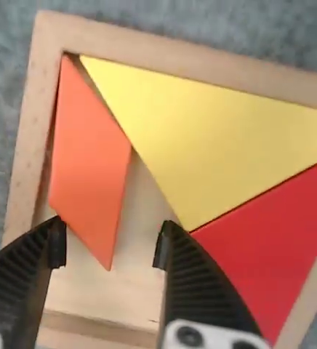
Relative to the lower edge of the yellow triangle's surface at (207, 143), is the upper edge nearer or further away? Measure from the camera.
nearer

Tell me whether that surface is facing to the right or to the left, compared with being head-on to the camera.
to the right

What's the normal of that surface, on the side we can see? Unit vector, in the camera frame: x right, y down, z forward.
[0.10, 0.26, -0.96]

